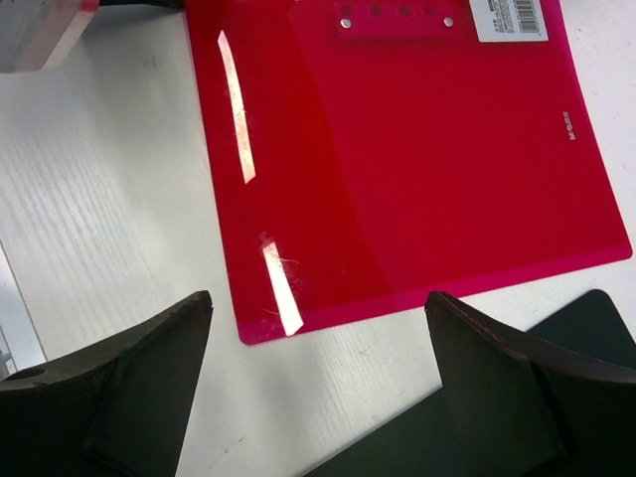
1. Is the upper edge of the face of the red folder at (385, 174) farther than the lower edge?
yes
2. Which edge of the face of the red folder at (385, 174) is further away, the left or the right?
the right edge
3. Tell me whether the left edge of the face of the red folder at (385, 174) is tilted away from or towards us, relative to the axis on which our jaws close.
towards us
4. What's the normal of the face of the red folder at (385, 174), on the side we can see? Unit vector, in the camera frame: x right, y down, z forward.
x=0.21, y=-0.23, z=-0.95
